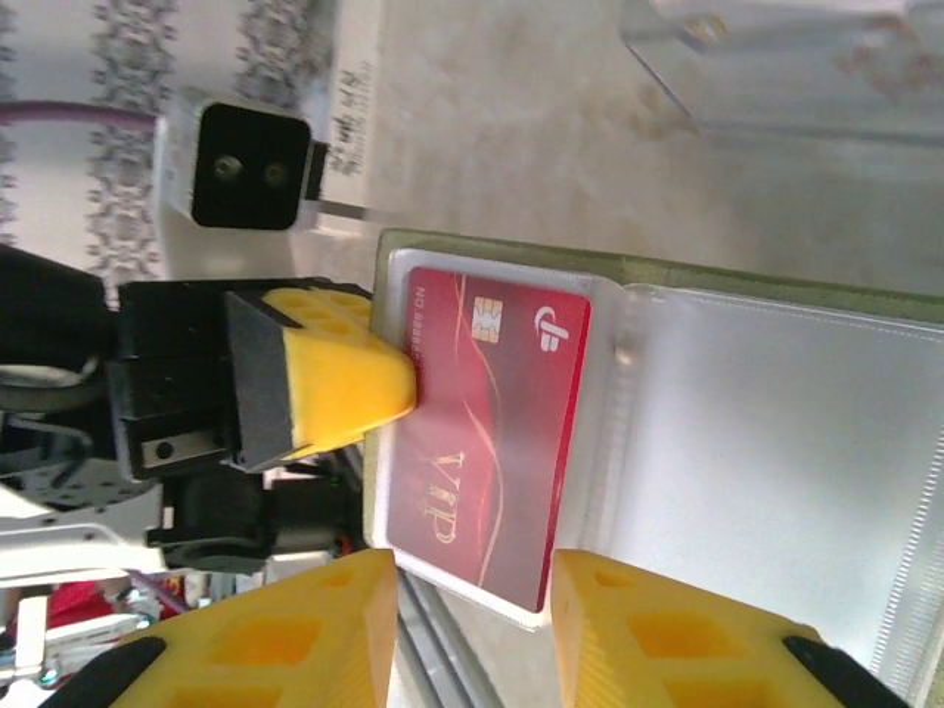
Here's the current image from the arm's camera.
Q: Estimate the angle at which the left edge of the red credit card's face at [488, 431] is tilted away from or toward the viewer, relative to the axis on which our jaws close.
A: 35 degrees away from the viewer.
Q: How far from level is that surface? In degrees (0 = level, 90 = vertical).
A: 29 degrees.
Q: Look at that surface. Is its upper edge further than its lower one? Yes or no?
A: No.
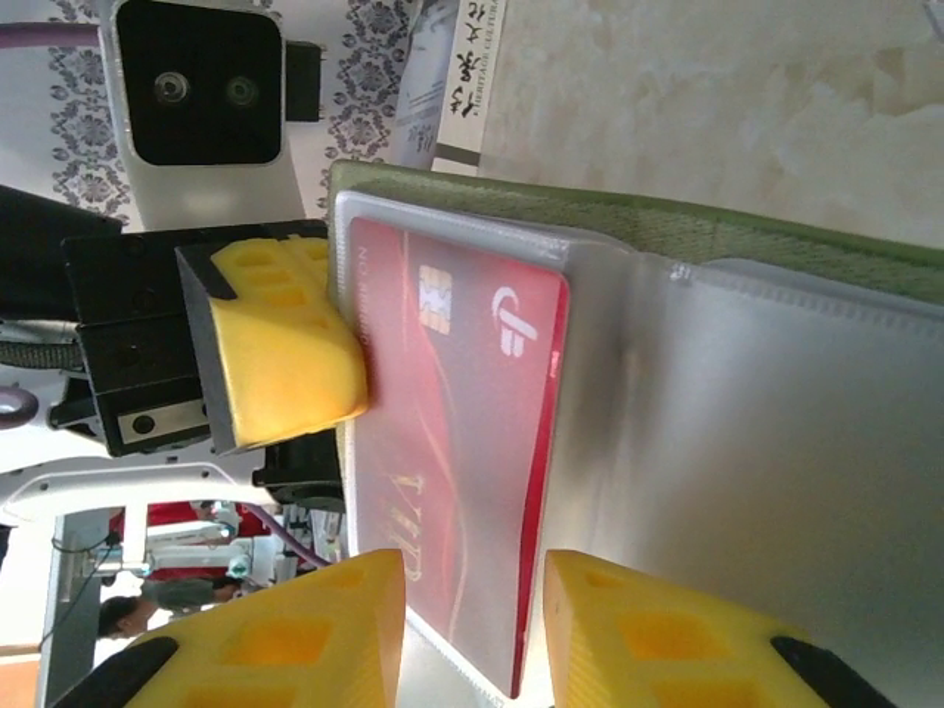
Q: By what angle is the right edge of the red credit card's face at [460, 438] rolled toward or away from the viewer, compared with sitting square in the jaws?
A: 48 degrees toward the viewer.
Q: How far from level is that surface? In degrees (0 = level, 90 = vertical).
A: 24 degrees.
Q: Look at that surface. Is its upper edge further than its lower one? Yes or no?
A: No.
